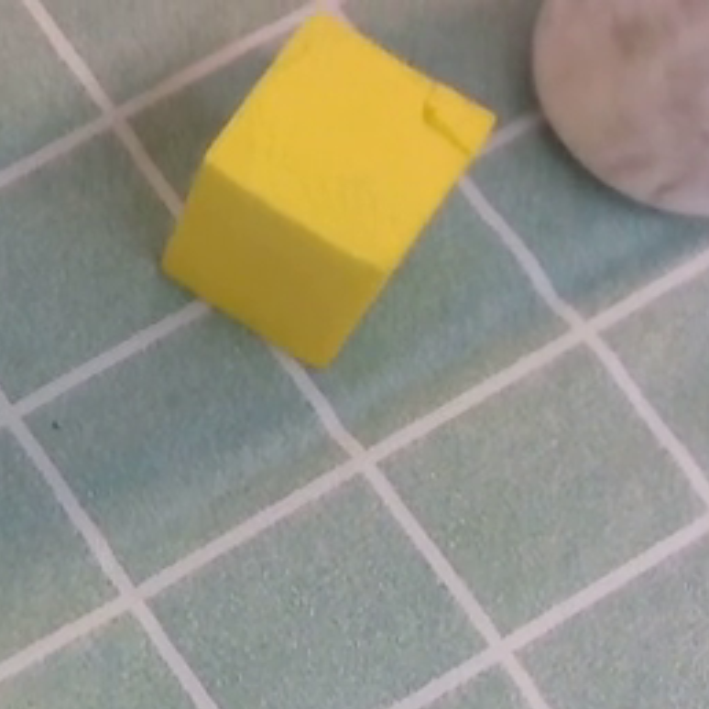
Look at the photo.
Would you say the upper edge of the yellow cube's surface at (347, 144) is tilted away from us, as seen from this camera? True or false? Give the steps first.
Normal (right, down, forward): x=0.27, y=-0.41, z=-0.87
Result: True.
